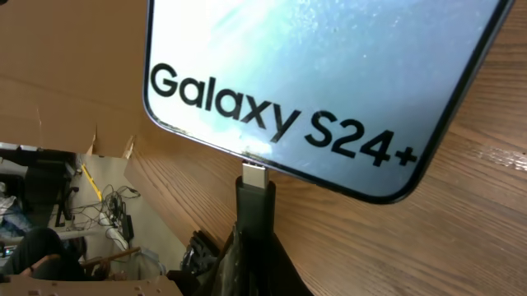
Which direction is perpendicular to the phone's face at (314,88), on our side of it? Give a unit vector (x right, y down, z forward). [-0.26, 0.25, -0.93]
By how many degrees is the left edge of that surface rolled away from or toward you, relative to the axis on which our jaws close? Away by 15 deg
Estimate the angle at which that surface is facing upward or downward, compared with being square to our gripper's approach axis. Up by 10 deg
